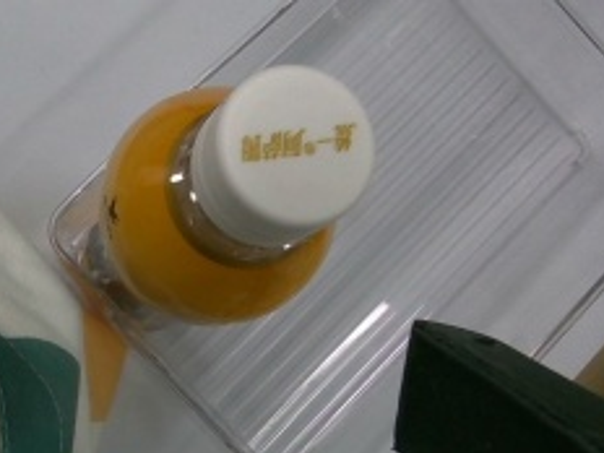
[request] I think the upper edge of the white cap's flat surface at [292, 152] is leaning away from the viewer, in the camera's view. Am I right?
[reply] yes
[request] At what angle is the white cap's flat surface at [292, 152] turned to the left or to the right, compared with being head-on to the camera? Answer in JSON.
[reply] {"direction": "right", "degrees": 24}
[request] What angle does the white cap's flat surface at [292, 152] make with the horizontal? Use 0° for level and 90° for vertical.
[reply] 1 degree
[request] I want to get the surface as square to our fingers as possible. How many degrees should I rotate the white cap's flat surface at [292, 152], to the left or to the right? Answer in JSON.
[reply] {"turn": "left", "degrees": 6}
